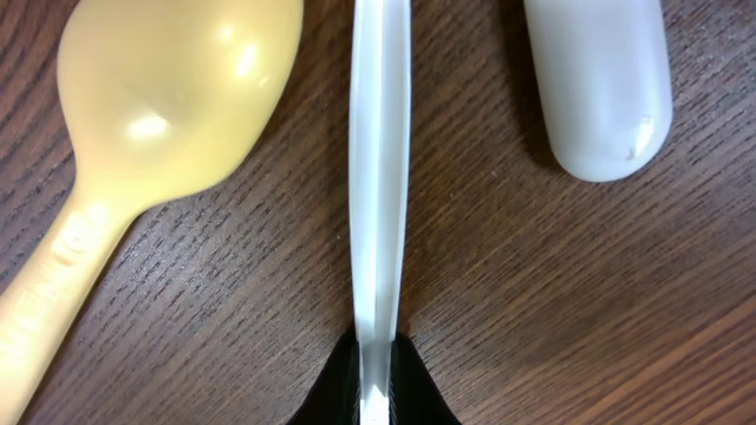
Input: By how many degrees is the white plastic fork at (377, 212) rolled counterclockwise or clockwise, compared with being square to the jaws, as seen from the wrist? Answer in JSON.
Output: {"direction": "none", "degrees": 0}
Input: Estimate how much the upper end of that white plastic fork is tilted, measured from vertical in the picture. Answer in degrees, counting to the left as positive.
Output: -1
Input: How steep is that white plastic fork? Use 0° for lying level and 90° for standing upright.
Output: 1 degree.
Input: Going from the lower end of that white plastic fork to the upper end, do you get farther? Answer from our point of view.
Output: No.
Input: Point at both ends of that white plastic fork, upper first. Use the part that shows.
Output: (380, 0) and (373, 424)
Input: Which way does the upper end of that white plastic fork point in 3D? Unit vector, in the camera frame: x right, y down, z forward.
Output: x=0.02, y=-0.94, z=-0.34
